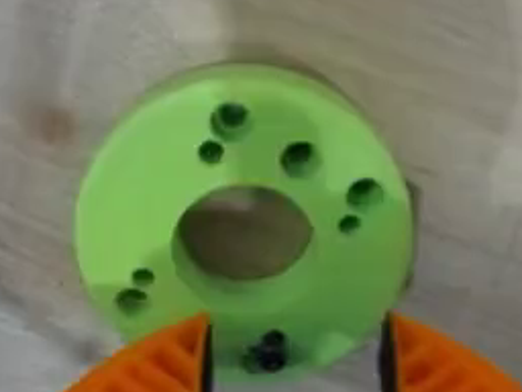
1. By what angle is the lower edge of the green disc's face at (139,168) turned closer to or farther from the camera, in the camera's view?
20° farther from the camera
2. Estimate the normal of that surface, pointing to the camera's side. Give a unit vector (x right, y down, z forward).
[0.00, 0.37, -0.93]
